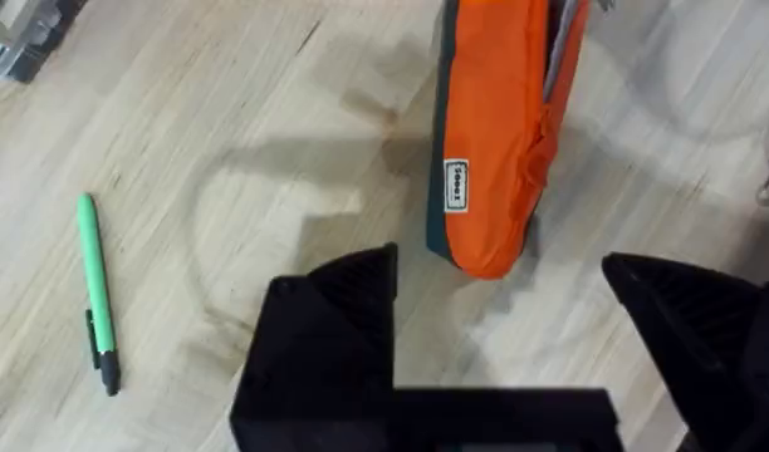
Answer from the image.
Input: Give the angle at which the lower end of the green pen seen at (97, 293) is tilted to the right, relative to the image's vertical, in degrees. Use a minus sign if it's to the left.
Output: 7
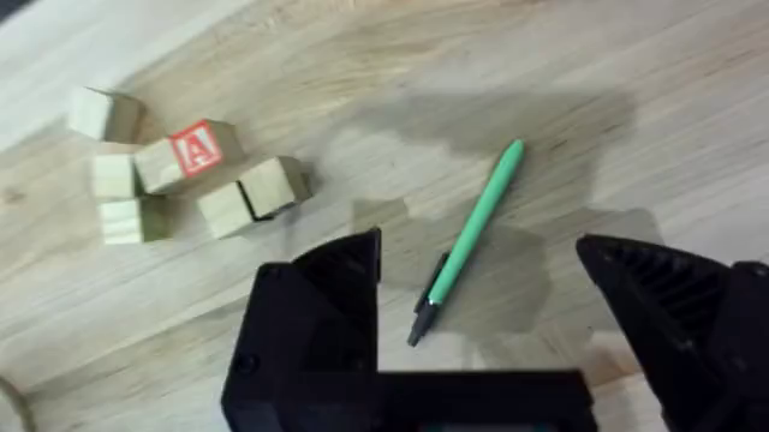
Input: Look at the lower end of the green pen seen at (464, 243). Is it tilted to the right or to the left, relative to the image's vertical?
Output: to the left
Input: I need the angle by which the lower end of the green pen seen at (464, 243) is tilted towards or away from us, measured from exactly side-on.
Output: 6° away from us
